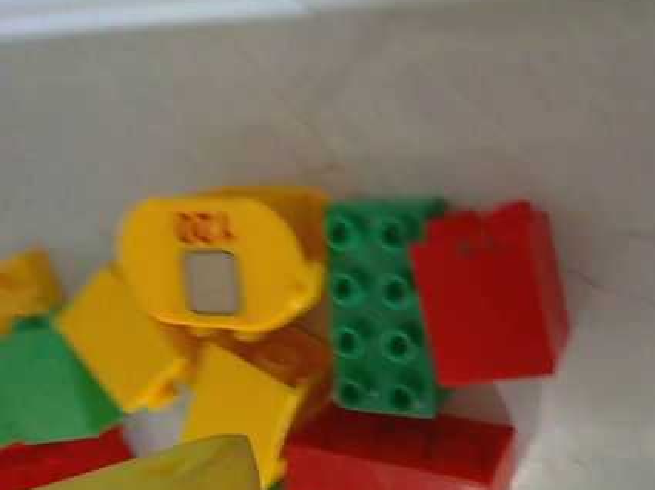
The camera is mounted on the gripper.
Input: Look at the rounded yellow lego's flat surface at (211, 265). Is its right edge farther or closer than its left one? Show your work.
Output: Normal (right, down, forward): (-0.50, 0.17, -0.85)
Result: closer
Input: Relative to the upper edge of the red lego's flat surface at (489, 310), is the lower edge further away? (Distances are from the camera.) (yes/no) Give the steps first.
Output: Normal (right, down, forward): (-0.50, 0.15, -0.85)
Result: yes
